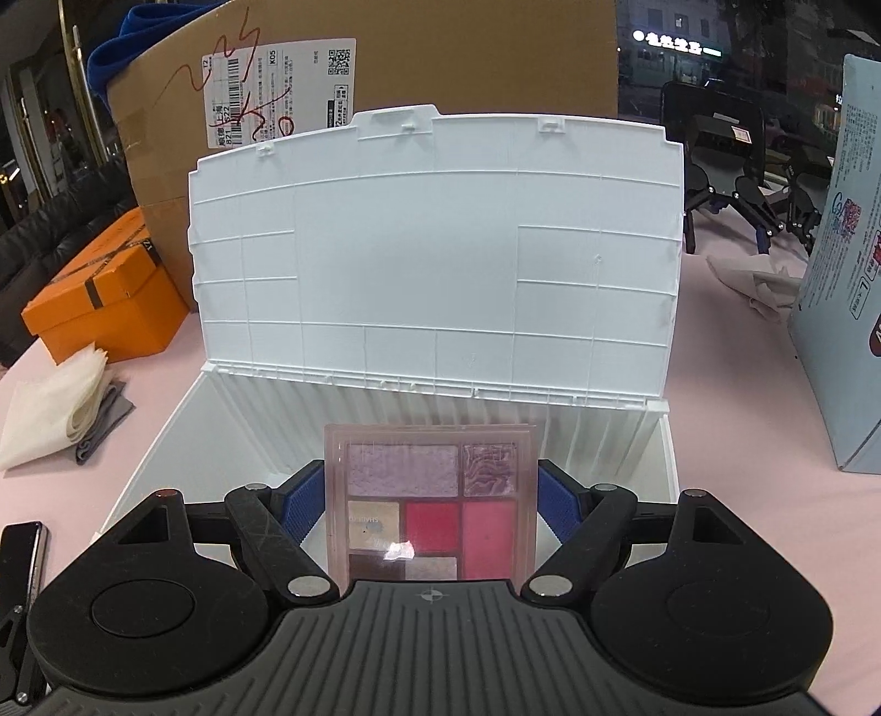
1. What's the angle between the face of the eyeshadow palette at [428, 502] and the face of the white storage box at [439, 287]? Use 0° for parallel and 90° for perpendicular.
41 degrees
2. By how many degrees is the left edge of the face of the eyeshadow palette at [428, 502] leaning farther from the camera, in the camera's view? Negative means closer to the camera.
2
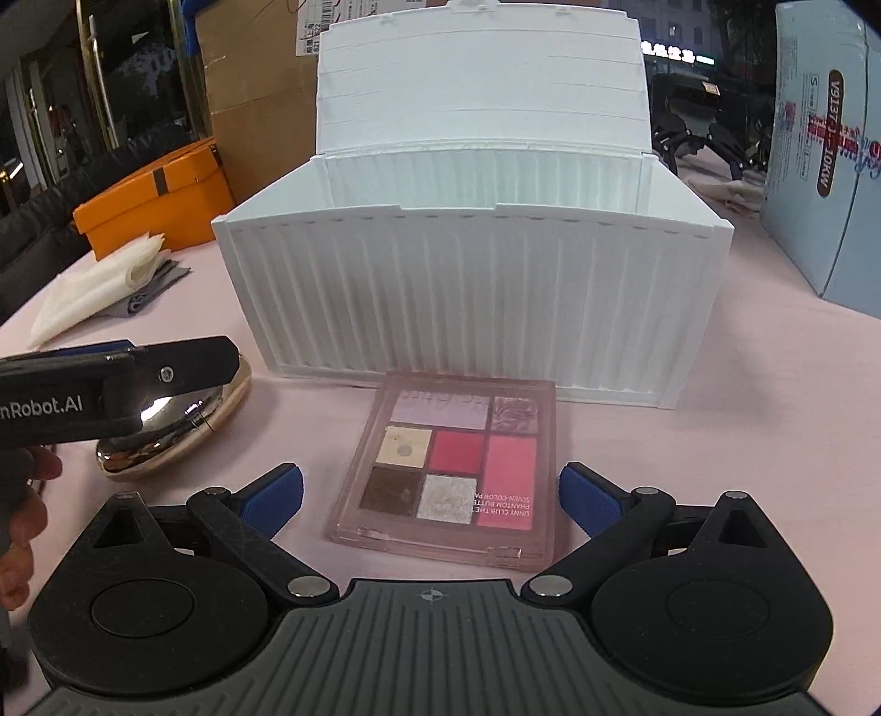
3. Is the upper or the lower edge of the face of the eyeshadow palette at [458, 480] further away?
upper
